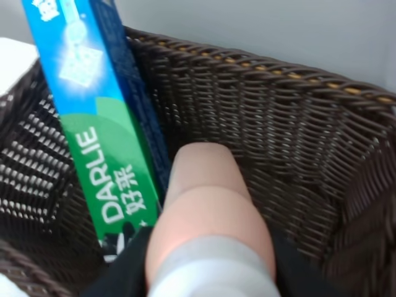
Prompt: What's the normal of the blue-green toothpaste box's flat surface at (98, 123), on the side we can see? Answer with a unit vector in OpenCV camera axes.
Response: x=-0.31, y=0.03, z=-0.95

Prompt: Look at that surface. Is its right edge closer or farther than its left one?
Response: closer

